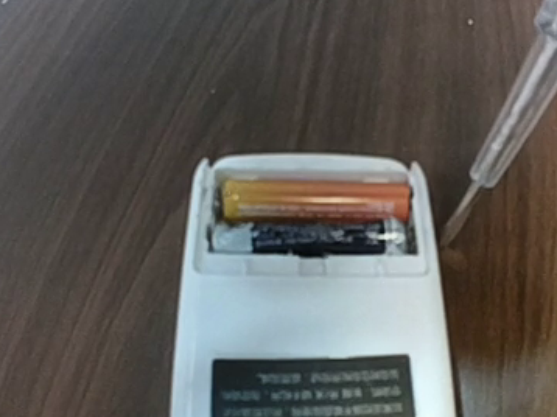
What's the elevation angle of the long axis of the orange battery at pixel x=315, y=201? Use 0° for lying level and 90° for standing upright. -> 20°
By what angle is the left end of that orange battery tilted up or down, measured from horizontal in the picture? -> Up by 1°
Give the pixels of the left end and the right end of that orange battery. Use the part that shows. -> x=221, y=200 and x=410, y=203
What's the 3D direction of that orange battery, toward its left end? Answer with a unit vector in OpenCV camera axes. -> [-1.00, -0.02, 0.05]
